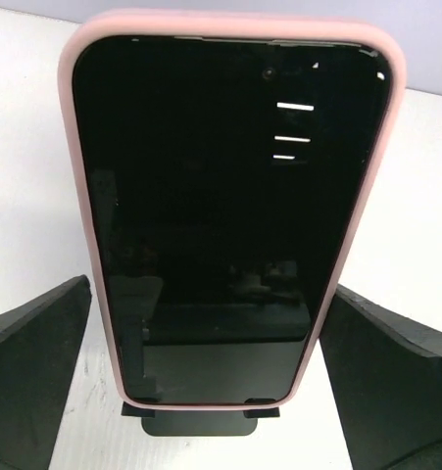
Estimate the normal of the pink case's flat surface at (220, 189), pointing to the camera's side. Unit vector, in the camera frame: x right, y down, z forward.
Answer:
[0.03, 0.62, -0.79]
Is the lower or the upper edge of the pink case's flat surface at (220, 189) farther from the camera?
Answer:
the lower edge
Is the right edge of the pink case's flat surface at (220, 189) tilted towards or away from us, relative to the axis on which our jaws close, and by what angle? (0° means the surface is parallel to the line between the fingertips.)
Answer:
0 degrees
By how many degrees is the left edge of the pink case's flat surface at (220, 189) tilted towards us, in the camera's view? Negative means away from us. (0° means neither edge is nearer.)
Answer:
2
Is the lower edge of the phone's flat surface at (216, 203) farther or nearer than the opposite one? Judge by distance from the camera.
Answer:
farther
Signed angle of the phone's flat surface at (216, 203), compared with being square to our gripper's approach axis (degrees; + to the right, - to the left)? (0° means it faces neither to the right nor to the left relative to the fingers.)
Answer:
0
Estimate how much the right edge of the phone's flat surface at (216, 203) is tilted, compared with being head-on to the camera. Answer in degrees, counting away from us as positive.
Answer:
1
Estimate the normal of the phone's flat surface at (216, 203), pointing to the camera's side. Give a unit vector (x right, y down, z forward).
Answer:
[0.03, 0.62, -0.79]
